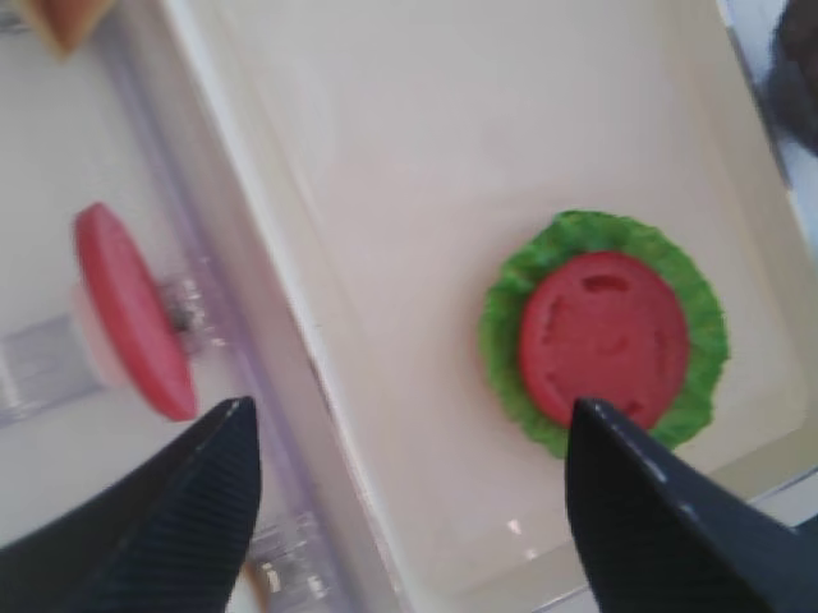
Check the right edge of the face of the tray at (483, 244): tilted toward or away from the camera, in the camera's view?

Away.

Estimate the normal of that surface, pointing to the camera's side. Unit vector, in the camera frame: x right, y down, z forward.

[0.22, 0.00, -0.98]

